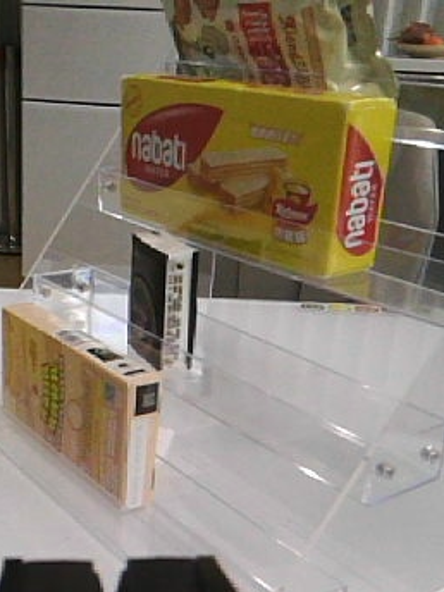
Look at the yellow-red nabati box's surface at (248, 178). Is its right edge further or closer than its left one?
Closer
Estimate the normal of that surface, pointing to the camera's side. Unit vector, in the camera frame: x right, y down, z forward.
x=-0.74, y=0.17, z=-0.64
